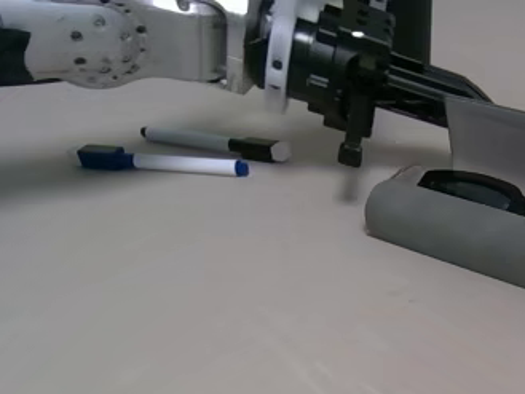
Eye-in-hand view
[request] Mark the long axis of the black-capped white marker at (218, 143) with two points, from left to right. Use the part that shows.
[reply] (141, 131) and (289, 154)
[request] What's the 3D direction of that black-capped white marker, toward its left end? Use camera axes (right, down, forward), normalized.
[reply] x=-0.81, y=-0.11, z=0.58
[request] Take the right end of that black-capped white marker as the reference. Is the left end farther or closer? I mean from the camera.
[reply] farther
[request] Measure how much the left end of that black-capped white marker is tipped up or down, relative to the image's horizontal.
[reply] up by 9 deg
